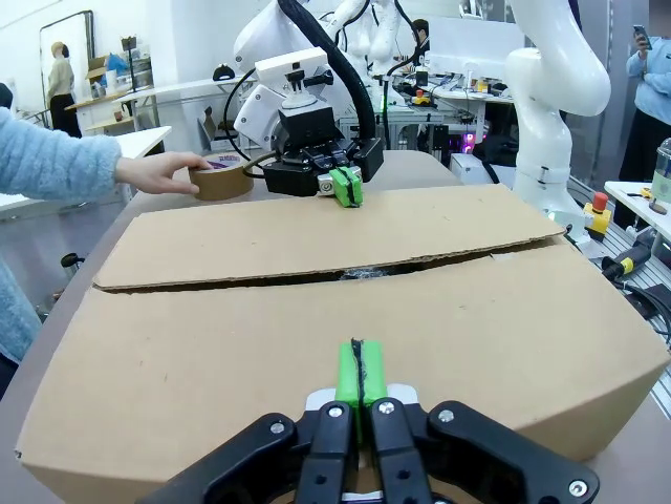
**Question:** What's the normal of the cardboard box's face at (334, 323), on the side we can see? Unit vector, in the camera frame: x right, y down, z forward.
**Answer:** [-0.02, -0.85, -0.53]

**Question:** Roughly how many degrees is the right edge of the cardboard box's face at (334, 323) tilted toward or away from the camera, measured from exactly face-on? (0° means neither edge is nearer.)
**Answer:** 2 degrees toward

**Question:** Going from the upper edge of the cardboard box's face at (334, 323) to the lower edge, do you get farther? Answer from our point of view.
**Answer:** no

